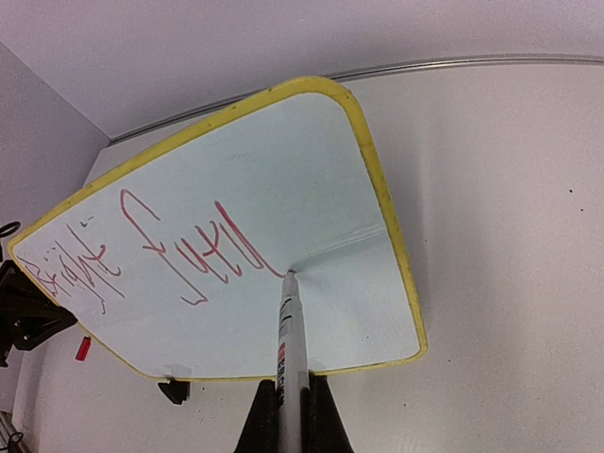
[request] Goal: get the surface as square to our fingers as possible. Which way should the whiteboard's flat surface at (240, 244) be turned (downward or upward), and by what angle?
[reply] Turn it 13° up.
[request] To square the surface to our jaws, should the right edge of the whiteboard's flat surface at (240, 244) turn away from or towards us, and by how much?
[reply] Turn it 7° away from us.
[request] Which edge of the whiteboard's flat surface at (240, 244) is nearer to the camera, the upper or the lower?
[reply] Upper.
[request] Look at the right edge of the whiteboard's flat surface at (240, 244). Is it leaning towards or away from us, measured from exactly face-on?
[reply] Towards.
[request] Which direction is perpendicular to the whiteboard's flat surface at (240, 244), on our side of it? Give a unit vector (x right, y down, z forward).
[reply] x=-0.09, y=0.63, z=-0.77
